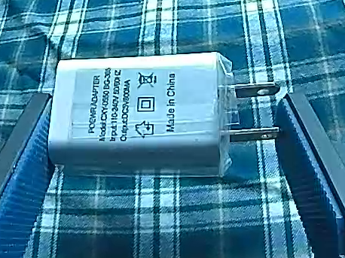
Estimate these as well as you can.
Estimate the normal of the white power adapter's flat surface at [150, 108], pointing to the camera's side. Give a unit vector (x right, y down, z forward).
x=-0.09, y=-0.33, z=-0.94
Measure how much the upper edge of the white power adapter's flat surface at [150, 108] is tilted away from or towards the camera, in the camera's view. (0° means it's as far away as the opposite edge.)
Away from the camera by 22°
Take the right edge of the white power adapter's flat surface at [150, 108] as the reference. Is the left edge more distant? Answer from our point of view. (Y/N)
Y
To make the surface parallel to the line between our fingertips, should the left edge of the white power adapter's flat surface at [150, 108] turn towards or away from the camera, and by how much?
Turn it towards the camera by 6°
